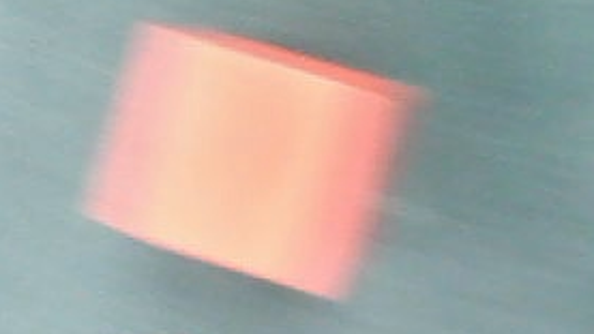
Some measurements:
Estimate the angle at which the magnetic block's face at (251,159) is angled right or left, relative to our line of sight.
left by 16°
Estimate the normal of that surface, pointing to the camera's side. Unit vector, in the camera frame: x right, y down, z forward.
x=-0.24, y=0.07, z=-0.97
